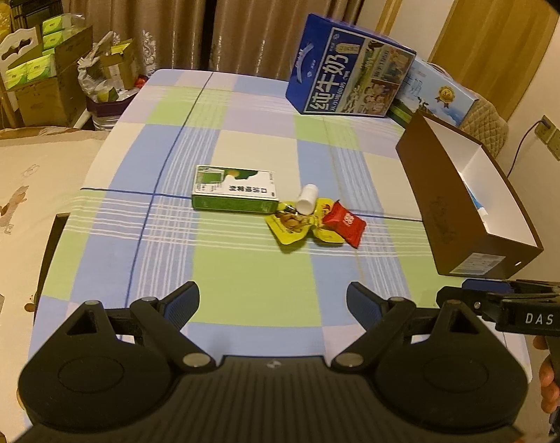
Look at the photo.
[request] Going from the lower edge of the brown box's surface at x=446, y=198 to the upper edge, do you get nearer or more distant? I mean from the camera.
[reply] More distant
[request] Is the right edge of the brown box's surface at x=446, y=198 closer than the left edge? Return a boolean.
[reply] True
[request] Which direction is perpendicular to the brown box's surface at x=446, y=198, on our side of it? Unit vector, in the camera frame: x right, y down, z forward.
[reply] x=-0.98, y=-0.16, z=-0.11
